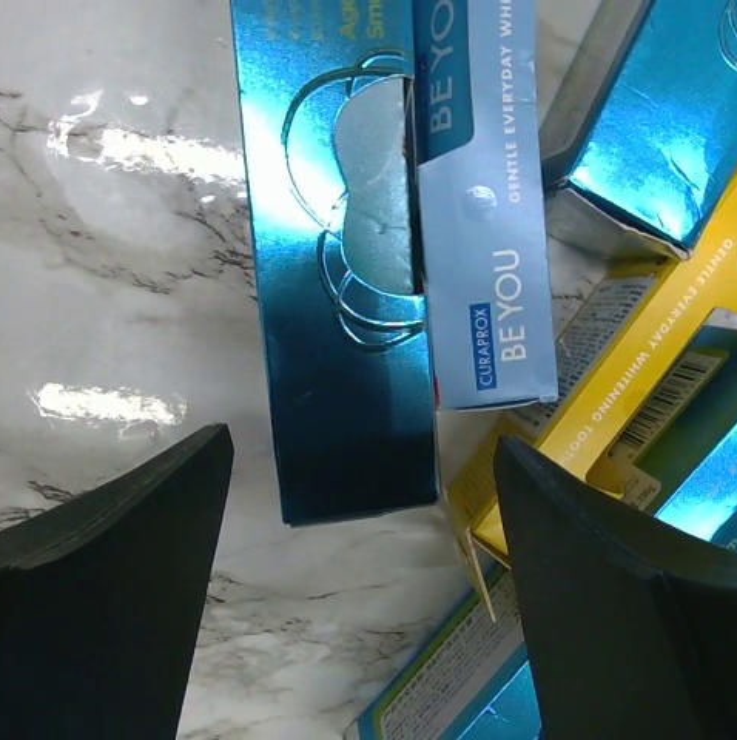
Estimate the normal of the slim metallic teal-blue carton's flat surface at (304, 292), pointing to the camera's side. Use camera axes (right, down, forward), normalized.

x=0.13, y=0.17, z=-0.98

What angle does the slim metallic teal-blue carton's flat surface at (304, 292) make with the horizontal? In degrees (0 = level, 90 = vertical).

1 deg

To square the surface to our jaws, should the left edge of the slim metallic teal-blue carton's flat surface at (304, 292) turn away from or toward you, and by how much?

turn it 9 deg away from me

